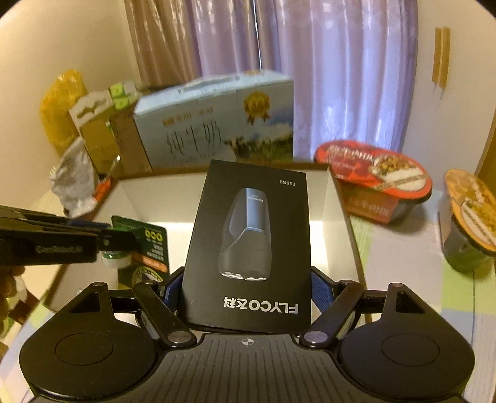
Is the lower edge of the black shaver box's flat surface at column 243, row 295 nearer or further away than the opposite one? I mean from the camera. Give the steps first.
Normal (right, down, forward): (0.10, -0.56, -0.82)
Result: Nearer

